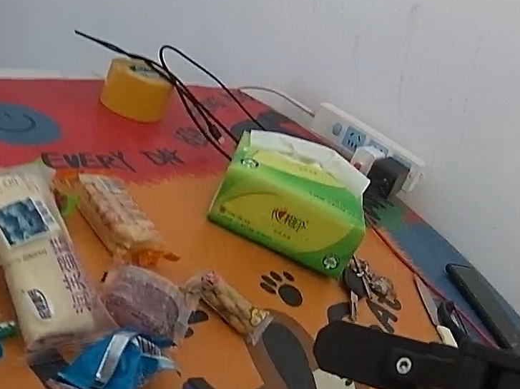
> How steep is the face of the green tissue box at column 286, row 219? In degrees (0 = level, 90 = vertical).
90°
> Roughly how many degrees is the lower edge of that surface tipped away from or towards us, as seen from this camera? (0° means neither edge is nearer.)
away by 24°
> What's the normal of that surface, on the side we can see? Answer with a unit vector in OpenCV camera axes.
x=-0.11, y=0.37, z=-0.92
